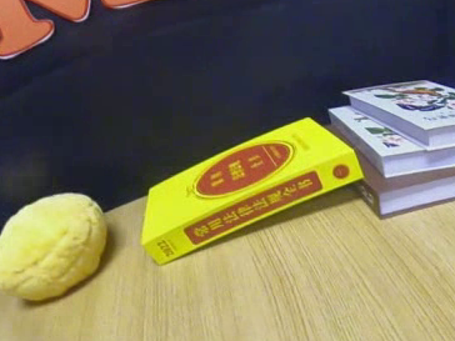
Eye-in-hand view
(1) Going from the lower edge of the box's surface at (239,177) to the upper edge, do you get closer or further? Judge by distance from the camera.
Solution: Further.
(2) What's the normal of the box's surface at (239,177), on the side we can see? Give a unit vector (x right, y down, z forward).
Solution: x=-0.45, y=-0.81, z=-0.38
